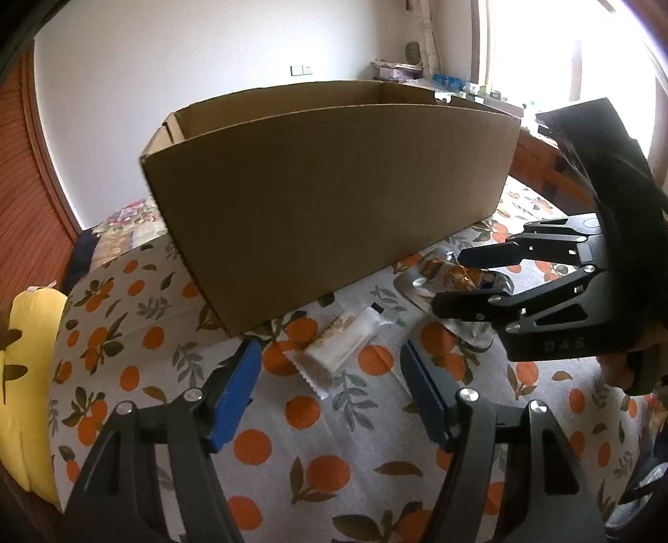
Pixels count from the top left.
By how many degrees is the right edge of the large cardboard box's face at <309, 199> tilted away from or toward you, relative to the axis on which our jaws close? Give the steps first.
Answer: Normal (right, down, forward): (0.51, 0.64, -0.58)
Line between the fingertips: (1.00, 0.01, 0.02)
Result: 30° away.
